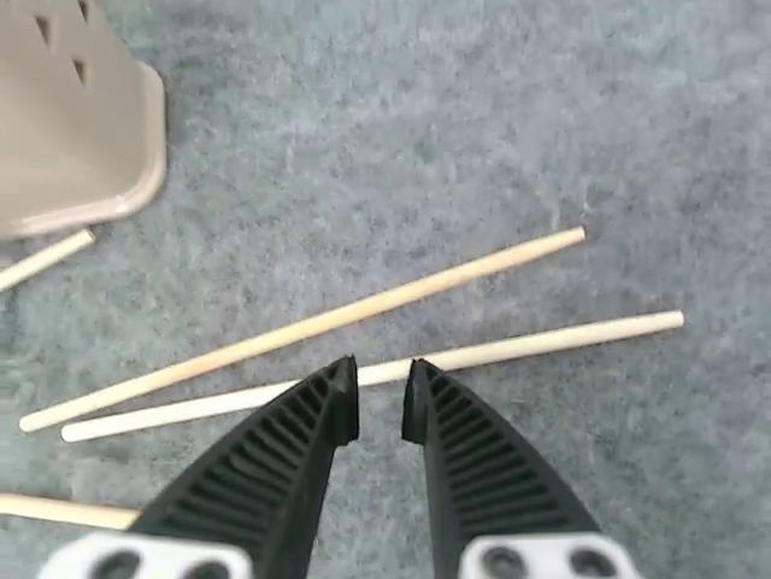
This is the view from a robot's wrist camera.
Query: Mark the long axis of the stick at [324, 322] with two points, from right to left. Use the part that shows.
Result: [583, 231] and [20, 428]
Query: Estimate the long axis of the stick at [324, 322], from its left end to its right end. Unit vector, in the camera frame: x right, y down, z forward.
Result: x=0.94, y=-0.33, z=-0.02
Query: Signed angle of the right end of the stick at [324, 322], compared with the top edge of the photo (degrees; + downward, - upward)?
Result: -19
